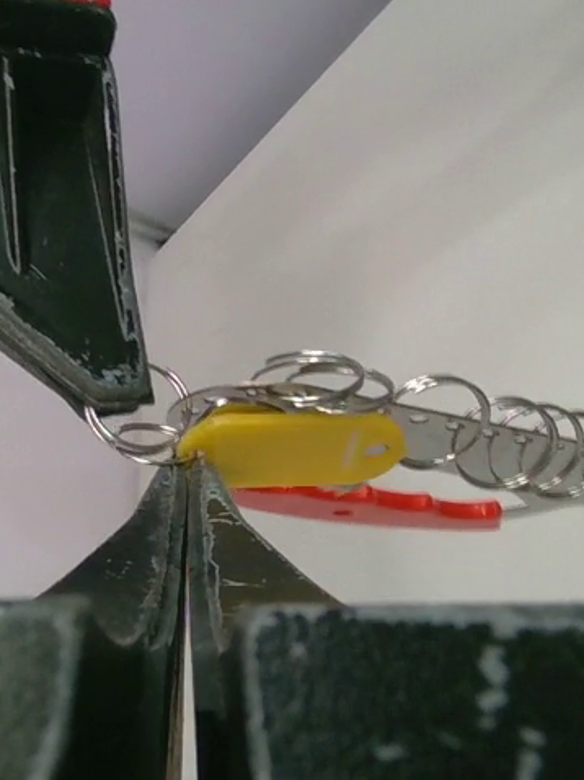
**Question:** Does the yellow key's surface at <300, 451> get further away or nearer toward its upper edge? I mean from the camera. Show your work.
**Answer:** Normal (right, down, forward): x=0.32, y=0.52, z=-0.79
Result: nearer

